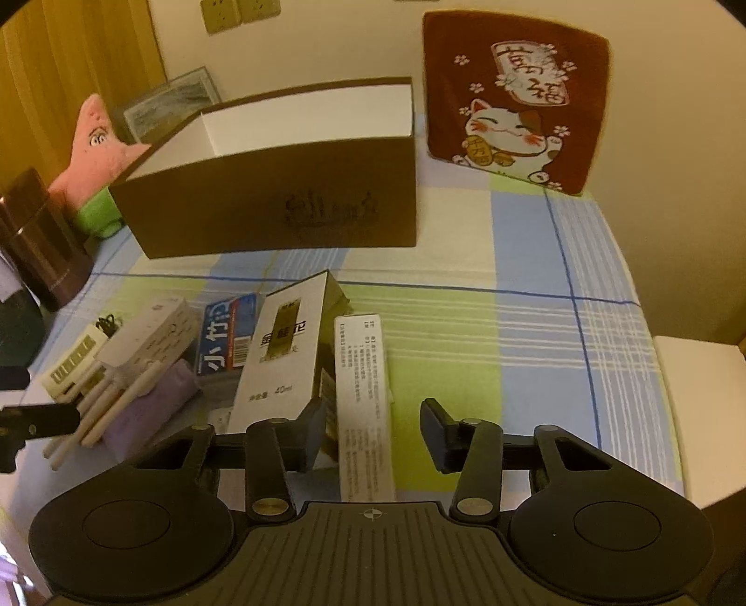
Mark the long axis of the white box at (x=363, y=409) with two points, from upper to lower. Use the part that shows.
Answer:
(x=358, y=315) and (x=368, y=503)
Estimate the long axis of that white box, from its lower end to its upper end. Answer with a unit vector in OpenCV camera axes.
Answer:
(-0.06, -0.90, 0.43)
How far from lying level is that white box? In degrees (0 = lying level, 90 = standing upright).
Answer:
16 degrees
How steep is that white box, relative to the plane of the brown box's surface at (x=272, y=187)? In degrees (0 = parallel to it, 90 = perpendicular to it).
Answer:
74 degrees
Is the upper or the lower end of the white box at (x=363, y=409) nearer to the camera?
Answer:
the lower end
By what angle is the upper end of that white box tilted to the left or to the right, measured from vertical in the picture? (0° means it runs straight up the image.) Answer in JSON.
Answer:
{"direction": "left", "degrees": 3}
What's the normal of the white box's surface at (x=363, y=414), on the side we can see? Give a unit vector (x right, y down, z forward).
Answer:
(-0.06, -0.42, -0.90)
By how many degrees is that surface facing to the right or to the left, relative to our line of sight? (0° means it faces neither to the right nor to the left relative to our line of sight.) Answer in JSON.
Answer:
{"direction": "left", "degrees": 5}
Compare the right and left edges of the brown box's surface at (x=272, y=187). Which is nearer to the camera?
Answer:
the right edge
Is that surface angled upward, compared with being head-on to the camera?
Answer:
no
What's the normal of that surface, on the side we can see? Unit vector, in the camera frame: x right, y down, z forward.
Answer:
(-0.09, 0.78, -0.63)
